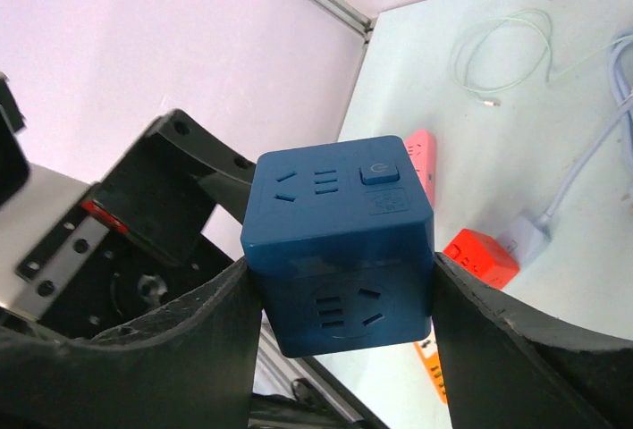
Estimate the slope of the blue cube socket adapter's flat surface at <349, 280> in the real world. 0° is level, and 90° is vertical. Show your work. Normal (right, down, forward): [-0.02, 0.54, -0.84]
Up: [-0.79, -0.22, -0.56]
Result: 68 degrees
